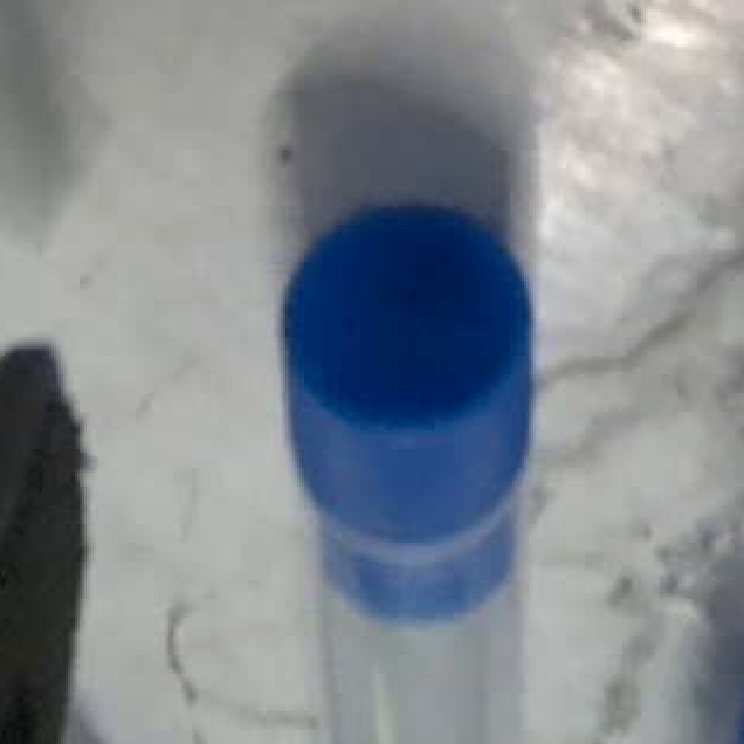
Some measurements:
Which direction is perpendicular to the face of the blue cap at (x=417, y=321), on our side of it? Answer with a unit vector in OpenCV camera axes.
(-0.16, -0.43, -0.89)

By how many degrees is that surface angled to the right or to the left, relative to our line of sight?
to the left by 9°

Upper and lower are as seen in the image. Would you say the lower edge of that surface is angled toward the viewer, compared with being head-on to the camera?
yes

